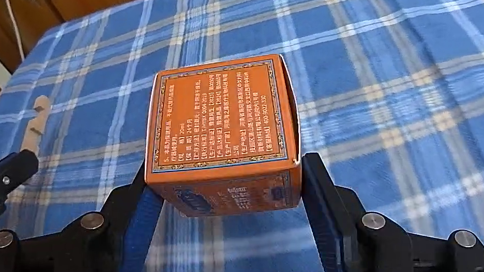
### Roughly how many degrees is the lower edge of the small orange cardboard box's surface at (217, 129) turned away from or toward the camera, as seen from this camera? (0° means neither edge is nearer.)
Toward by 27 deg

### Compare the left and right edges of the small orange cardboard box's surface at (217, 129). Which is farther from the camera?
Left

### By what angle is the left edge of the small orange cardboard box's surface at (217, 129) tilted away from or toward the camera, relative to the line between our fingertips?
Away by 10 deg

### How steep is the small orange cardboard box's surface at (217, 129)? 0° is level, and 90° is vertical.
10 deg

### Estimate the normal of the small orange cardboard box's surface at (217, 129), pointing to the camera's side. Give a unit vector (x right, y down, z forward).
(-0.16, -0.43, -0.89)

